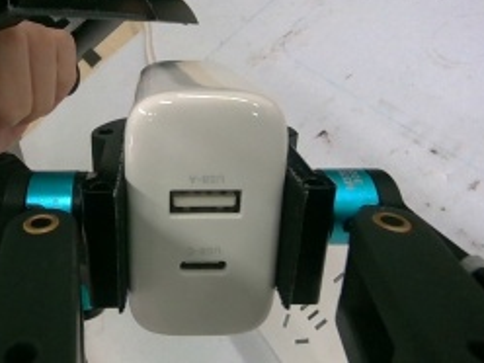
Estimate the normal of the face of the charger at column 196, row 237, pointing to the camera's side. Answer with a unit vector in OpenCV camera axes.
x=0.21, y=0.35, z=-0.91
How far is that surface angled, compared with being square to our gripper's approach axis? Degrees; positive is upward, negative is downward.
4
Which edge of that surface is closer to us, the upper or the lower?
upper
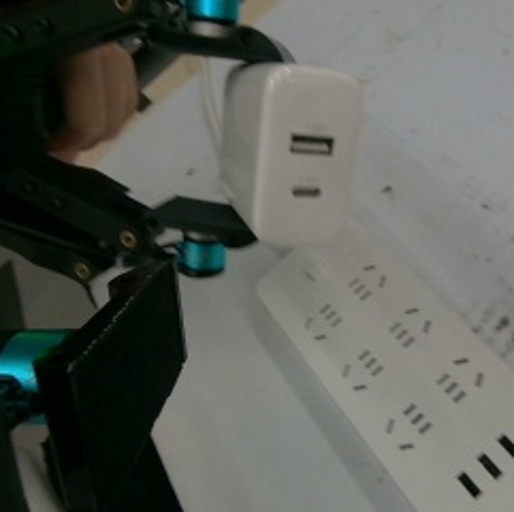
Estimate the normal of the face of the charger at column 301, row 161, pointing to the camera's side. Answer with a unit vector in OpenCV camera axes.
x=0.15, y=0.38, z=-0.91
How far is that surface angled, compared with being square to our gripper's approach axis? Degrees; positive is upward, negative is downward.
-5
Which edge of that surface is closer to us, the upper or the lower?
upper
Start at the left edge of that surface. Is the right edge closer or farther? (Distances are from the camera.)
farther
